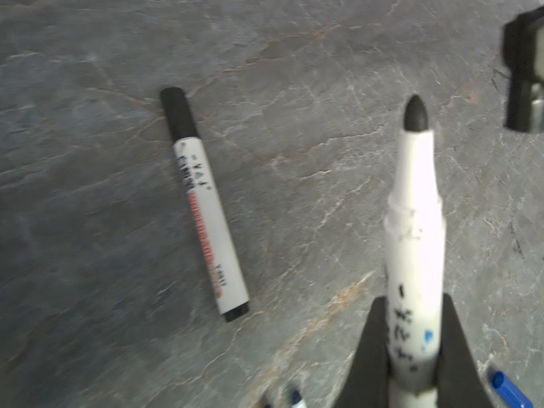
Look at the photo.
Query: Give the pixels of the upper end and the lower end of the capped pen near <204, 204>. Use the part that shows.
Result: <170, 87> and <238, 317>
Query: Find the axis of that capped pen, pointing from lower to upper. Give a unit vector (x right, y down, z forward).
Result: [-0.33, -0.92, 0.20]
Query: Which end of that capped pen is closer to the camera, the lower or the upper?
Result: The lower end
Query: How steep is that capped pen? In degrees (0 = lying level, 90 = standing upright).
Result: 0°
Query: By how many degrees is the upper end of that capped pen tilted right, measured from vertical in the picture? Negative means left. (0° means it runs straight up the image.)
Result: -16
